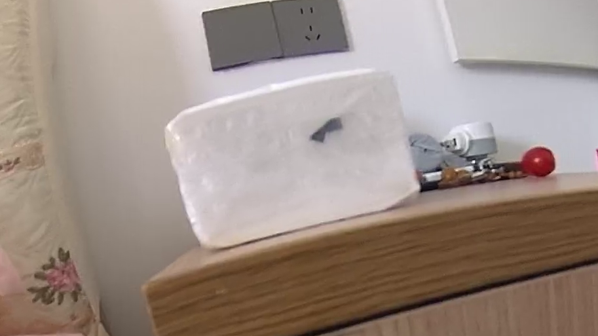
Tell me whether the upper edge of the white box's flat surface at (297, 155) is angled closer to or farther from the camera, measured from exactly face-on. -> farther from the camera
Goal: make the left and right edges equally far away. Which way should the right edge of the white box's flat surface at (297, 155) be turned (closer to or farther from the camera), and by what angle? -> turn it closer to the camera by 10°
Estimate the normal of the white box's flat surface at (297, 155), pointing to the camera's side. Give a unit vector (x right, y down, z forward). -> [0.17, -0.23, -0.96]
